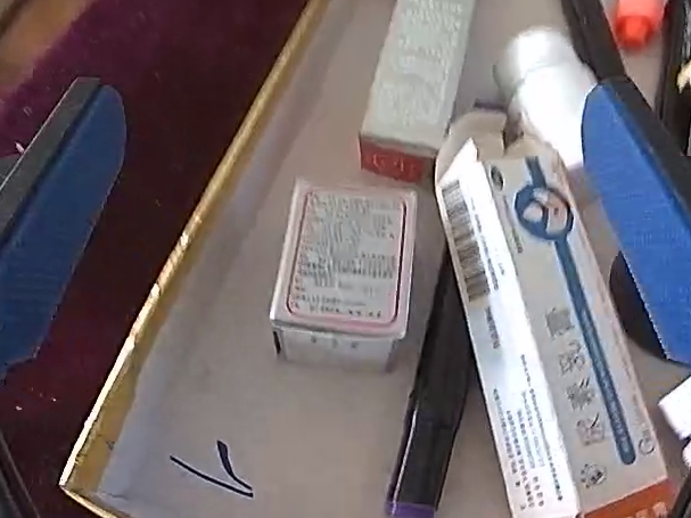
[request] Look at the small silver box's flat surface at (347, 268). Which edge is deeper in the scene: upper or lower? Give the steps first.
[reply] Normal (right, down, forward): x=0.07, y=-0.43, z=-0.90
Result: The upper edge
